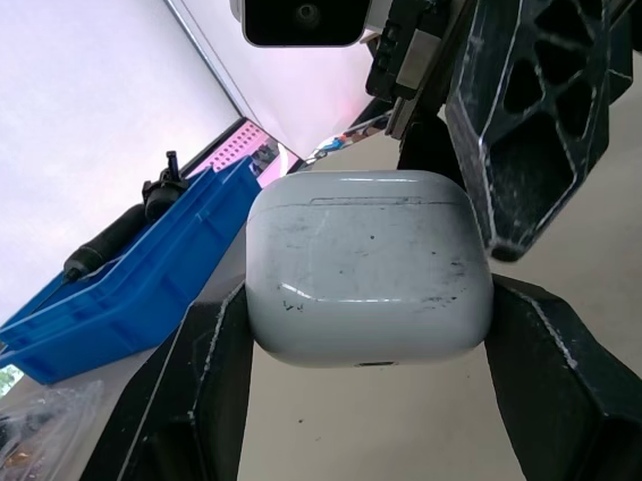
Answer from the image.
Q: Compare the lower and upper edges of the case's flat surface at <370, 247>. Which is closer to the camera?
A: lower
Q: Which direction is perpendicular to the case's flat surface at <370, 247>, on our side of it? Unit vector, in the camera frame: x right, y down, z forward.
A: x=-0.01, y=-0.51, z=-0.86
